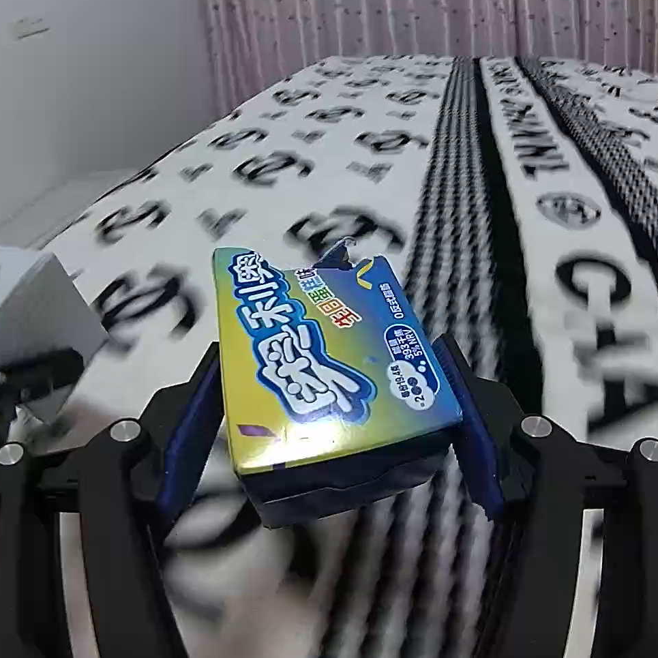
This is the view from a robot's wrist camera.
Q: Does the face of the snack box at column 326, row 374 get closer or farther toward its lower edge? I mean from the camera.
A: closer
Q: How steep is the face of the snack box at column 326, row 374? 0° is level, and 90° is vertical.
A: 12°
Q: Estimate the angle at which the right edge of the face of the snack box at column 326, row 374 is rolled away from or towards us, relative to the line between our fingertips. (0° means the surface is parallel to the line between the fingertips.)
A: away by 4°
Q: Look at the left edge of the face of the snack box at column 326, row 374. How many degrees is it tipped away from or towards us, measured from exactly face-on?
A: towards by 4°
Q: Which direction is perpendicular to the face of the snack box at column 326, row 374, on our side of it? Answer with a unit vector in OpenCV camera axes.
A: x=0.06, y=-0.65, z=-0.76
